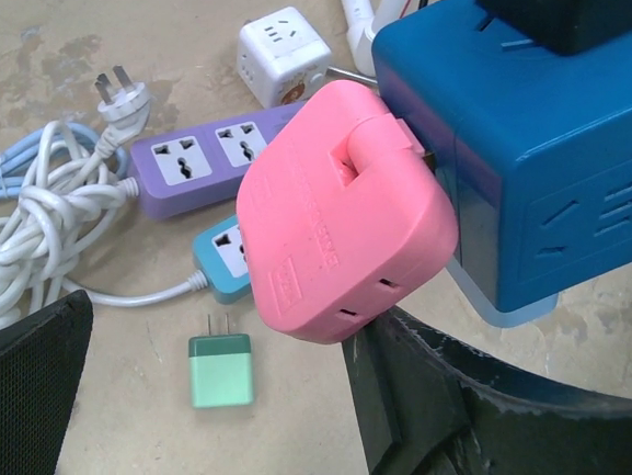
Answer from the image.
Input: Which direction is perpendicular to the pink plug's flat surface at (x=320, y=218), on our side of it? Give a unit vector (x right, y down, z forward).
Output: (-0.61, -0.24, -0.76)
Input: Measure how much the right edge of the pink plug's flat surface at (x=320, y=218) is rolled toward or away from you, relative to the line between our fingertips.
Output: toward by 46 degrees
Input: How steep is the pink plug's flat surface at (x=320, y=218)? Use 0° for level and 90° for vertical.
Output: 49 degrees
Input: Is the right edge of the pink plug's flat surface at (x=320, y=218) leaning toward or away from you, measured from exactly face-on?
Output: toward
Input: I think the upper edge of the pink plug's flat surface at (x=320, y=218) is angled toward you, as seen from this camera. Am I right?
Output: no
